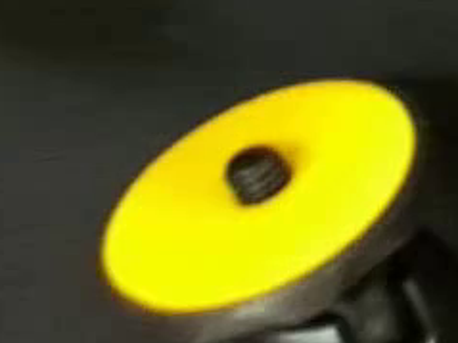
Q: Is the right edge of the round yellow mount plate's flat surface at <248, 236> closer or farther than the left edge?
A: Closer
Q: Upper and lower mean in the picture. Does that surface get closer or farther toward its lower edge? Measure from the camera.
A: Closer
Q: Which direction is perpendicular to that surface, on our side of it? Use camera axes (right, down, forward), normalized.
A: [-0.41, -0.65, -0.64]
